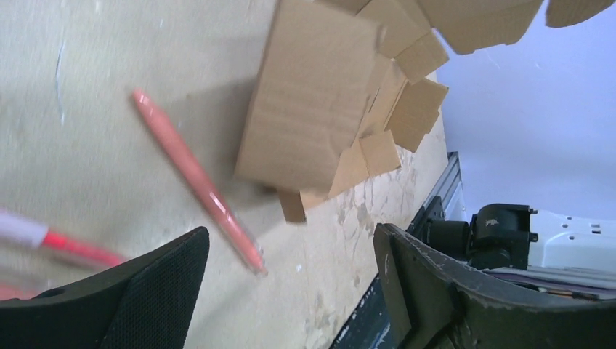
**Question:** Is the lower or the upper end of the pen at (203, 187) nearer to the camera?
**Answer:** upper

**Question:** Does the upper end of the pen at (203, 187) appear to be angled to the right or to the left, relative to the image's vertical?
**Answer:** left

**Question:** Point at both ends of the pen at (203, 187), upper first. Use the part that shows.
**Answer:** (134, 90) and (266, 274)

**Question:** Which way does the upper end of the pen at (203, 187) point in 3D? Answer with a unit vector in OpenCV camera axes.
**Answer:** (-0.40, -0.79, -0.47)

